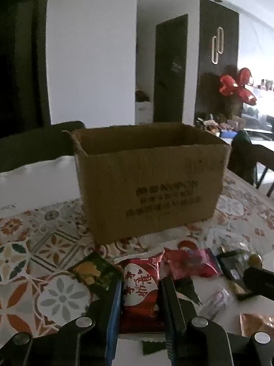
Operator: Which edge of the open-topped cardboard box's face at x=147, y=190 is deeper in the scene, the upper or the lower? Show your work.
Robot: Normal (right, down, forward): (0.32, 0.47, -0.82)
Result: The lower edge.
